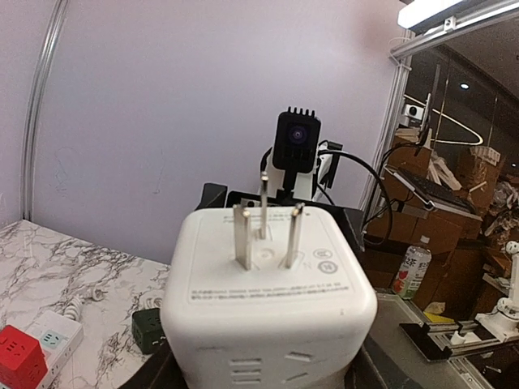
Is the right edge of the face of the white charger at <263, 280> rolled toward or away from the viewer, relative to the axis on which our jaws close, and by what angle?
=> away by 3 degrees
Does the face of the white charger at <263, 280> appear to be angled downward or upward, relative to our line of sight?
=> up
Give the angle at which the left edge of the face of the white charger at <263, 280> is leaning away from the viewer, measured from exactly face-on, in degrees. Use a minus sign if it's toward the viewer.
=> -1
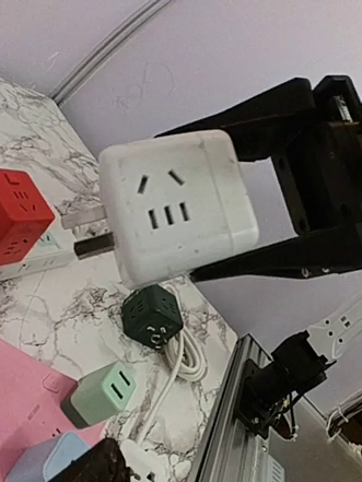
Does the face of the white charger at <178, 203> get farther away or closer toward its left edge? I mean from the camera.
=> closer
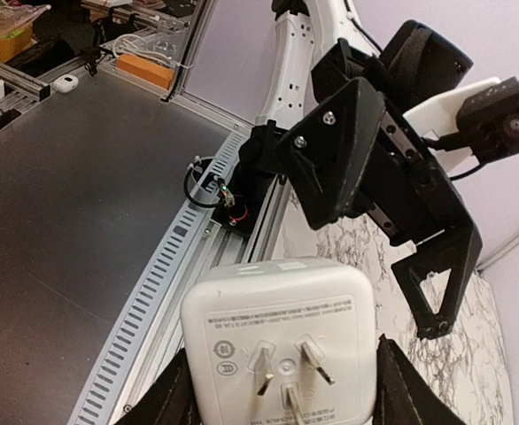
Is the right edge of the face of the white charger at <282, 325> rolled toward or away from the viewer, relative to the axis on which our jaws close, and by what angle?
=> away by 6 degrees
